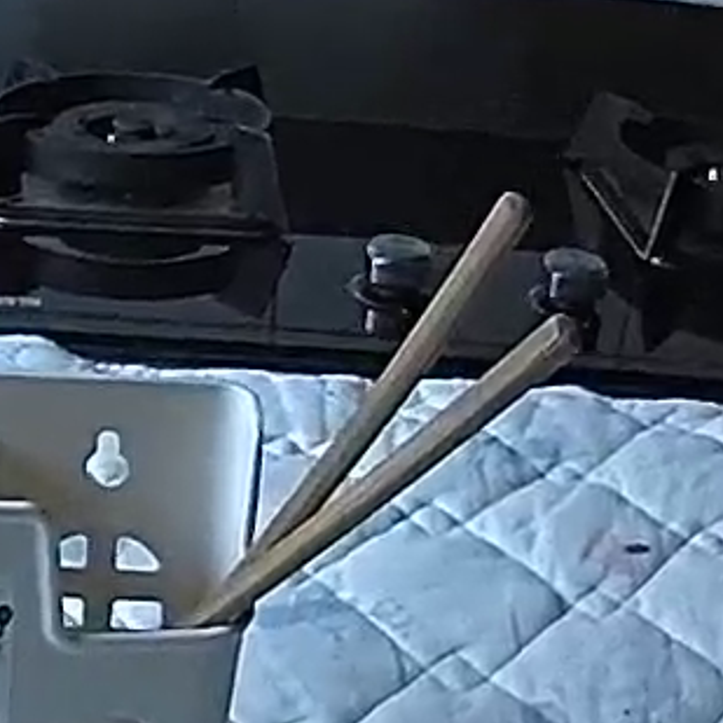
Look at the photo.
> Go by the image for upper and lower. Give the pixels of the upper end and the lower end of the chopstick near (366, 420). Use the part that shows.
(522, 197) and (198, 636)
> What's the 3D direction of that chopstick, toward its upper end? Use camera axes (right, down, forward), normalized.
[0.48, -0.66, -0.58]
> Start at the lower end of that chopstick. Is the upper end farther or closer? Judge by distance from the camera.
closer
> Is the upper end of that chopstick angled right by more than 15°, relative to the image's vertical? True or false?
true
